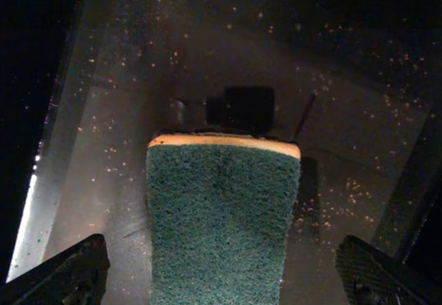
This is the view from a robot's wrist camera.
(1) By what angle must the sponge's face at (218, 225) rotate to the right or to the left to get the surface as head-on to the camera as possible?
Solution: turn it 3° right
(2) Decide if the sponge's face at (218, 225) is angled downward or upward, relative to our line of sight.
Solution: down
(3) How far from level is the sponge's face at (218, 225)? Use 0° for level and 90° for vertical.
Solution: 1°
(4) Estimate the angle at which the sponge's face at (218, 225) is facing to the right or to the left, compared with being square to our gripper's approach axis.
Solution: 2° left
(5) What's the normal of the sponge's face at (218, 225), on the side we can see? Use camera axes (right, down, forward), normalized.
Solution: x=-0.03, y=0.15, z=-0.99
